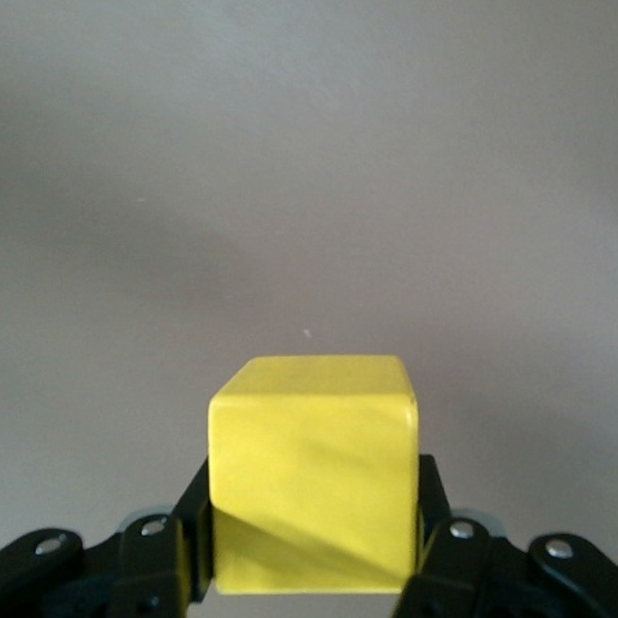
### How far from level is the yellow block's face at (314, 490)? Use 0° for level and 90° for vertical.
12°.

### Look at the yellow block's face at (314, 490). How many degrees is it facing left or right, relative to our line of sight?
Left by 4°.

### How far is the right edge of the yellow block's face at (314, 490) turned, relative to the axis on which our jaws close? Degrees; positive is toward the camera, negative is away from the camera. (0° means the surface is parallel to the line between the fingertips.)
-1

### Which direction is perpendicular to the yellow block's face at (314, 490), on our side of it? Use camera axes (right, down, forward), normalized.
(-0.07, 0.05, -1.00)

